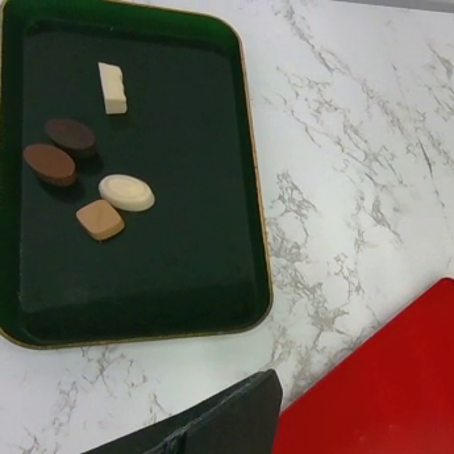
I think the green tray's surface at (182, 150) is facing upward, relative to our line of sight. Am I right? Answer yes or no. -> Yes
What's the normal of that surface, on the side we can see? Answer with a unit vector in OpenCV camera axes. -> [0.04, -0.48, -0.88]
